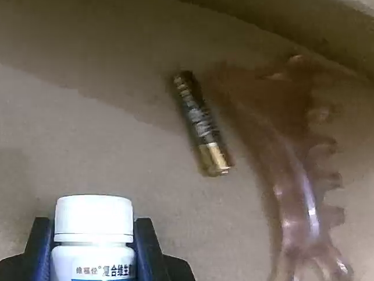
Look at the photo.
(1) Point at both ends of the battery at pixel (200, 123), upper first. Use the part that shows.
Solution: (178, 71) and (220, 176)
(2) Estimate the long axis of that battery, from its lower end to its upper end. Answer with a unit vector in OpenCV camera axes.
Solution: [-0.36, -0.93, 0.11]
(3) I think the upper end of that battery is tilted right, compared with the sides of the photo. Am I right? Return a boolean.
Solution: False
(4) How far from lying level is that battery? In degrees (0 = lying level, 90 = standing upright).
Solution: 1 degree.
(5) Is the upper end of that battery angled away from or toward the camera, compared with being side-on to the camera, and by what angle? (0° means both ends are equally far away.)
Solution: Away by 8 degrees.
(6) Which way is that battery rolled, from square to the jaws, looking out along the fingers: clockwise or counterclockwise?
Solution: Counterclockwise.
